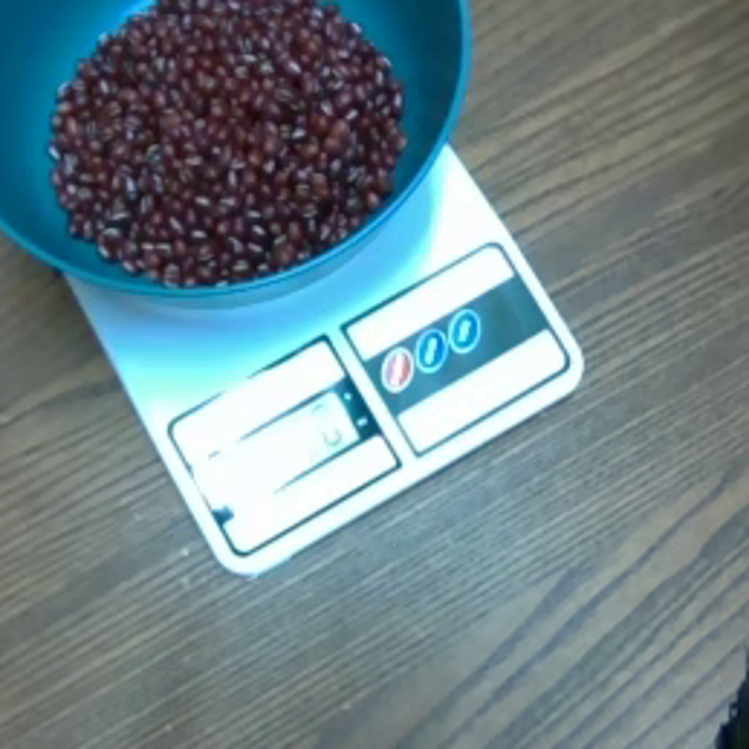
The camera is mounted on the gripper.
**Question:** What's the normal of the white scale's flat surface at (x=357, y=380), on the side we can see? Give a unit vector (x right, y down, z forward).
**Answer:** [0.06, -0.16, -0.99]

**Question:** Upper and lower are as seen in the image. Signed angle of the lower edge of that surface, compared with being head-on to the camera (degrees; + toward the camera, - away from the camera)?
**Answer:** 9

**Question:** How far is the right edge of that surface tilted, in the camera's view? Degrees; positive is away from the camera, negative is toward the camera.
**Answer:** 2

